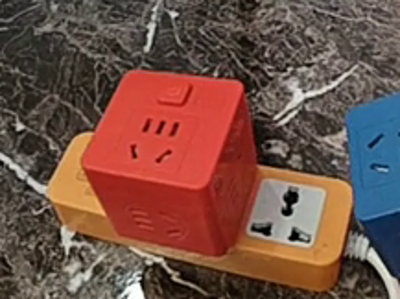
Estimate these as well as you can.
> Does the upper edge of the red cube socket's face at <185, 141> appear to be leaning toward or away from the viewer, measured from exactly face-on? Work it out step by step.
Normal (right, down, forward): [-0.17, -0.57, -0.80]
Result: Away from the viewer
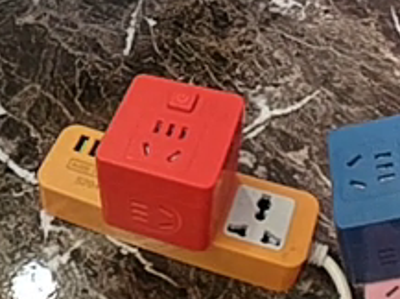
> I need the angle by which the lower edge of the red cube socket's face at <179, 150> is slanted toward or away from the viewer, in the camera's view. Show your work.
Normal (right, down, forward): [0.03, -0.58, -0.81]
Result: 36° toward the viewer
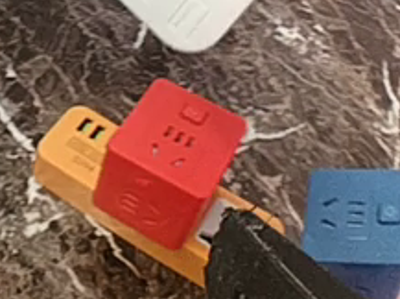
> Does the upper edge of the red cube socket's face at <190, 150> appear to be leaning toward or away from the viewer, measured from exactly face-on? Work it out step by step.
Normal (right, down, forward): [0.23, -0.54, -0.81]
Result: Away from the viewer
